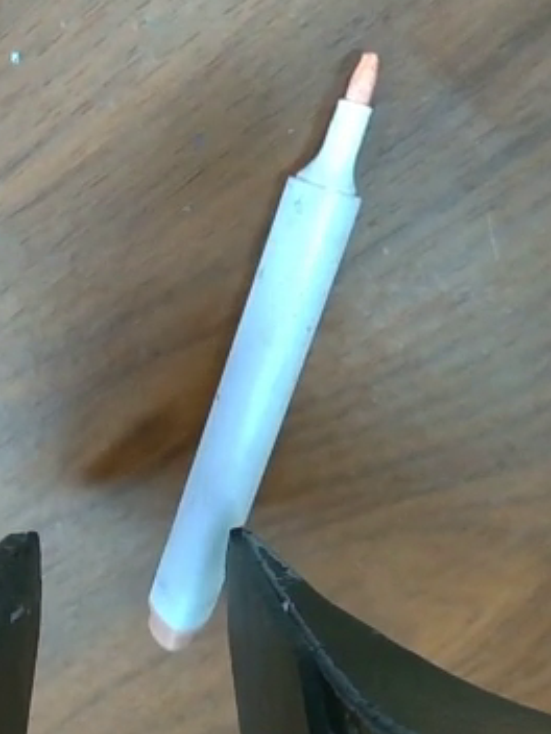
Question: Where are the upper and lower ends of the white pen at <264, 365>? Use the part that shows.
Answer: <372, 53> and <165, 647>

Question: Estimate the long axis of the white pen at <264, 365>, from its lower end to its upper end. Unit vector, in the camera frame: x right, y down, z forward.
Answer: (0.32, -0.91, -0.26)

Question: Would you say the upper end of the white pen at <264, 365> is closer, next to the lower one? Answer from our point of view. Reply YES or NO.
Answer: YES

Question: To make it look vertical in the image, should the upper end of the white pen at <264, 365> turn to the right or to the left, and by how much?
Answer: turn it left by 19 degrees

